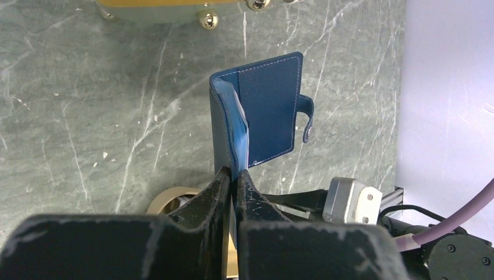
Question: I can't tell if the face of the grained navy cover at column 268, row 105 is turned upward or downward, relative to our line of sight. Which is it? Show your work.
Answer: Normal (right, down, forward): x=0.47, y=0.43, z=-0.77
Result: Downward.

